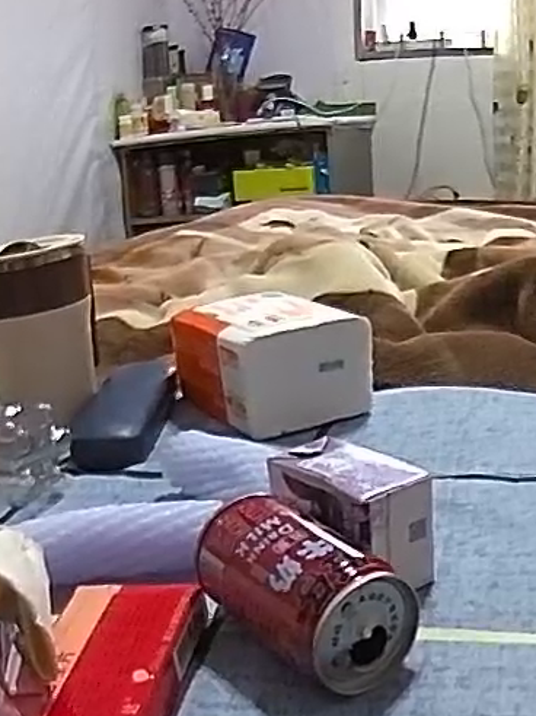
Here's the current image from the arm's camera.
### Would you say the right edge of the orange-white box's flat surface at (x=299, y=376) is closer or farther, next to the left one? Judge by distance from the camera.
farther

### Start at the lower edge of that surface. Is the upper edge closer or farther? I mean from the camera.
closer

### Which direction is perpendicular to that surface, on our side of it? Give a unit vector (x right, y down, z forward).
(0.38, 0.20, -0.90)

